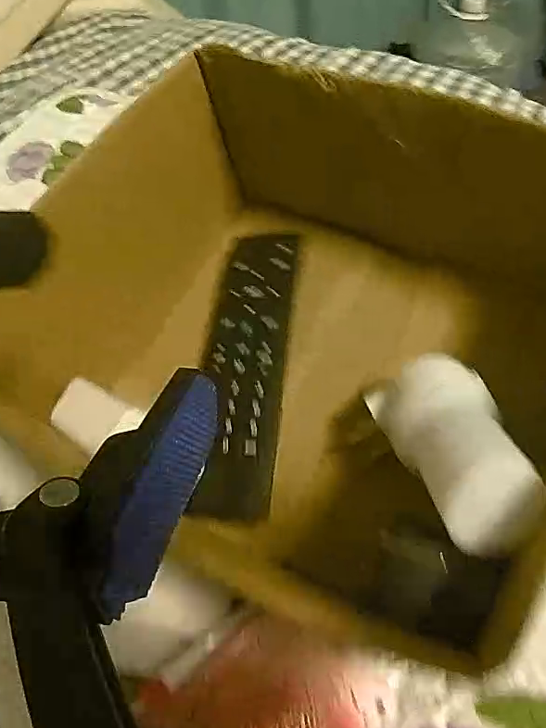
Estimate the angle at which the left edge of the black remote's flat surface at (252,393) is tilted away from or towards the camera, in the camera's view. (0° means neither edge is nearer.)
6 degrees away from the camera
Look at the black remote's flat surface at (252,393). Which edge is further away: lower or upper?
the upper edge
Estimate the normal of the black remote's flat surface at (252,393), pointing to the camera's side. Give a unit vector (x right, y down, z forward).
[-0.06, -0.54, -0.84]
